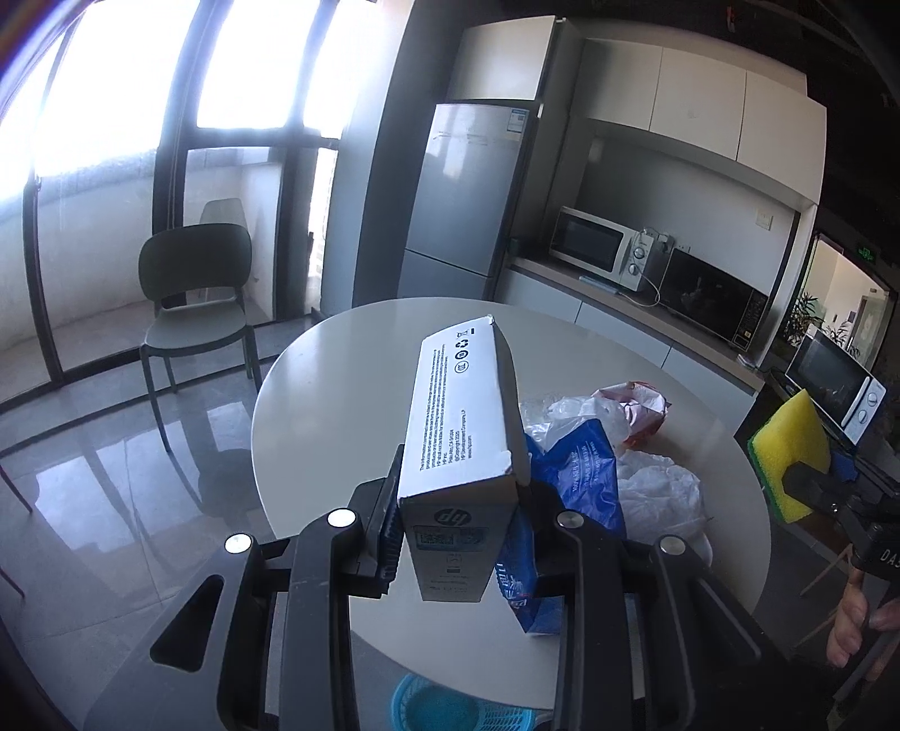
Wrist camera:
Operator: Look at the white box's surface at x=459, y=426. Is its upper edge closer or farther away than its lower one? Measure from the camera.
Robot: Farther away.
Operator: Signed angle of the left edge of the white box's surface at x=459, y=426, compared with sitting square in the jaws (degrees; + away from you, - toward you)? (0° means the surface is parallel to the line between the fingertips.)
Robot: 19
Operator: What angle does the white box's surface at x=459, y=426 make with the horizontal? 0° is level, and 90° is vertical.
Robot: 31 degrees.
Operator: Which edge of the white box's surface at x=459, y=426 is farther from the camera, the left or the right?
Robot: Left.
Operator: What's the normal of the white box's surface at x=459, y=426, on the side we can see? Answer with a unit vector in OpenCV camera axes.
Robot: (-0.33, -0.78, -0.54)
